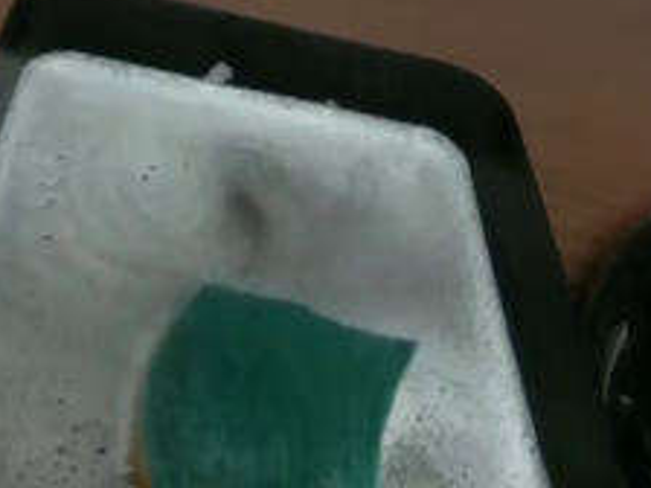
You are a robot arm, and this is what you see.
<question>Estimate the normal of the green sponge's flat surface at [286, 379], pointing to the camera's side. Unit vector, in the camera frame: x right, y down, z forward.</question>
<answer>(0.37, -0.62, -0.69)</answer>
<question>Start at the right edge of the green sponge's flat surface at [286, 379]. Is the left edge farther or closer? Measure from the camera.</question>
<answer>Closer</answer>
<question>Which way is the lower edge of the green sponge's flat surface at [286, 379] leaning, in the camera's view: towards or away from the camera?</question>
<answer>Towards the camera</answer>
